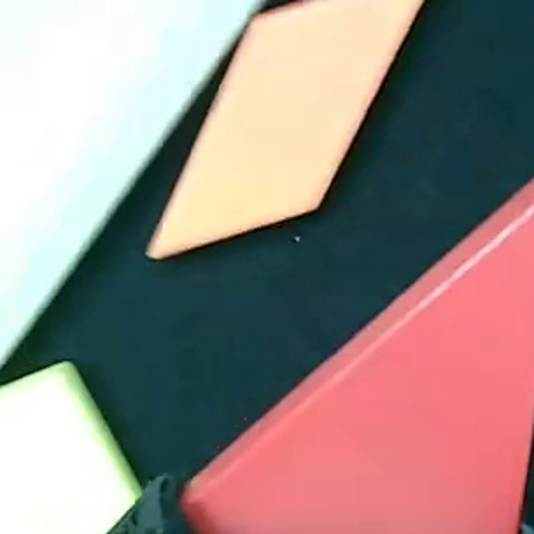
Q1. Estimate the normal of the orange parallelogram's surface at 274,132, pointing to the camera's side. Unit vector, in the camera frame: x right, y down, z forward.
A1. (0.06, 0.24, -0.97)

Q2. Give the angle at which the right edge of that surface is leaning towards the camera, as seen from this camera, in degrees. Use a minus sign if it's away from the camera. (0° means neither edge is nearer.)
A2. -4

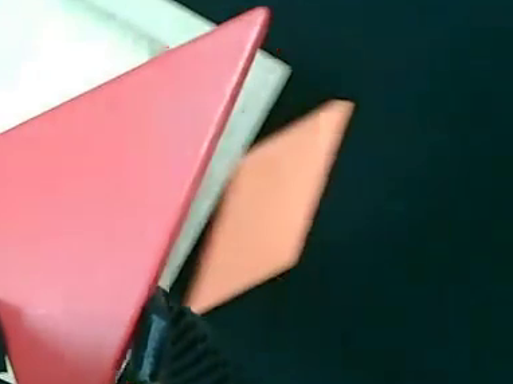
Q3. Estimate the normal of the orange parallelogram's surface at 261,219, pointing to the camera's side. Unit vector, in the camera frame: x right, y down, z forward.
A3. (0.29, 0.20, -0.94)

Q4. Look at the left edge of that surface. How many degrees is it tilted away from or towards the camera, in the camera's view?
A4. 17 degrees towards

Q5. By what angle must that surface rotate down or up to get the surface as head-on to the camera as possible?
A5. Turn it 15 degrees up

